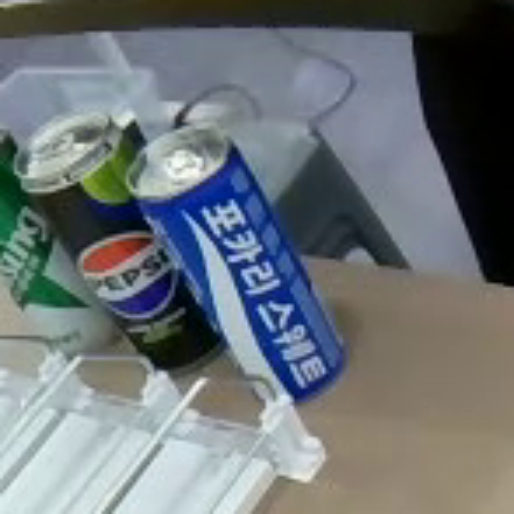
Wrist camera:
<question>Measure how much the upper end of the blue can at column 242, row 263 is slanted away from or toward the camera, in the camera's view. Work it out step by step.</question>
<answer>Ends: upper column 167, row 132; lower column 313, row 395
Axis, lower to upper (right, down, forward): (-0.42, -0.78, -0.46)
Result: 28 deg toward</answer>
